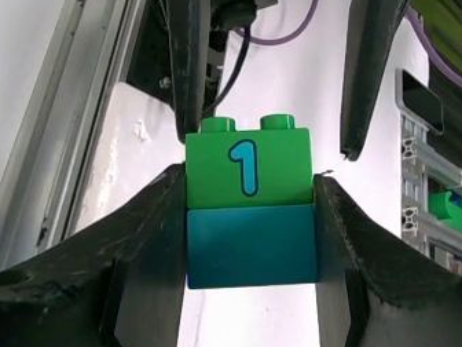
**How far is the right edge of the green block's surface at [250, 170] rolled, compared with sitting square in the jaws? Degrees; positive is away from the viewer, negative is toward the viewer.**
2

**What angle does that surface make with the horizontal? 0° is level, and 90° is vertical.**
44 degrees

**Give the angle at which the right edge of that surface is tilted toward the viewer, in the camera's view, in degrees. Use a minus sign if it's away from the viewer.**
0

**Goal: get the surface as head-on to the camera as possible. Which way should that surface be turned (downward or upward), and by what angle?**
Turn it 7 degrees downward

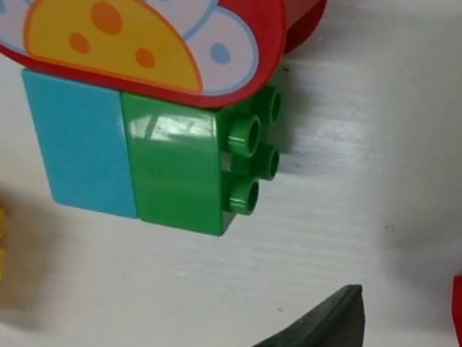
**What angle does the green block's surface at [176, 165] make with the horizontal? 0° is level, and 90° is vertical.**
1 degree

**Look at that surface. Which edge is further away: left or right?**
The left edge

